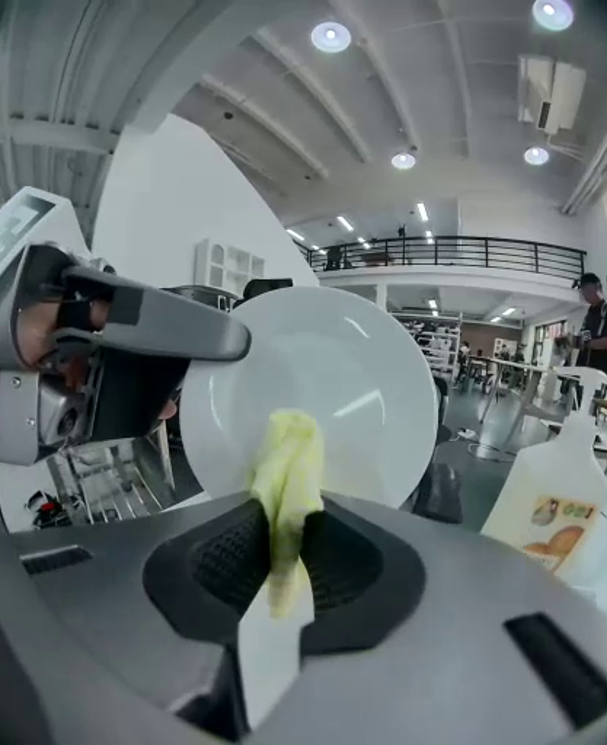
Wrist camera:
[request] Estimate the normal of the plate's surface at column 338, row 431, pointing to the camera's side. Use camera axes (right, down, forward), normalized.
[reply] x=-0.03, y=-0.29, z=-0.96
